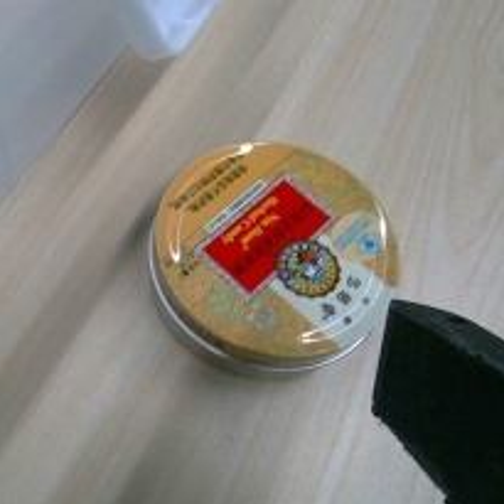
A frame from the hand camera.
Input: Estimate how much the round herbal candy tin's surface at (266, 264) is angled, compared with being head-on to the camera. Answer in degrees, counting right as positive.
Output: 18
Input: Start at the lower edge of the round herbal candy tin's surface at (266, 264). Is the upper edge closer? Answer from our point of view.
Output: no
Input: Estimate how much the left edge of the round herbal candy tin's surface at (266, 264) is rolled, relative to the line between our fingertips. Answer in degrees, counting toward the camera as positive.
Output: 2
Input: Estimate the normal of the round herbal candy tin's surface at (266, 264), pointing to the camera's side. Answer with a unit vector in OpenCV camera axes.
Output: x=0.24, y=-0.47, z=-0.85
